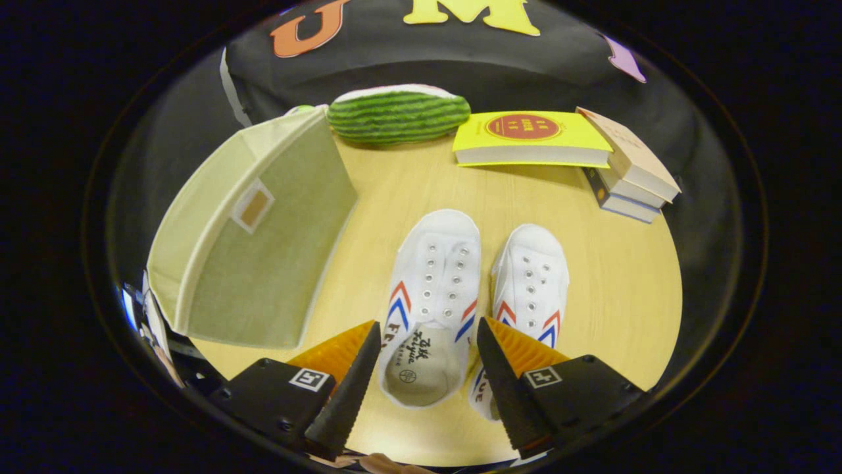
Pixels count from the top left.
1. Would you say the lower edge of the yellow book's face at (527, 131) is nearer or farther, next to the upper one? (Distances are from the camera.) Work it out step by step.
Normal (right, down, forward): x=-0.43, y=-0.47, z=-0.77
Result: Nearer.
